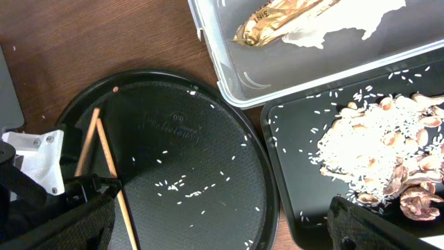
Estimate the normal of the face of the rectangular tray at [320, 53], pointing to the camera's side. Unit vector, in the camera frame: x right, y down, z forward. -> x=-0.18, y=0.08, z=-0.98
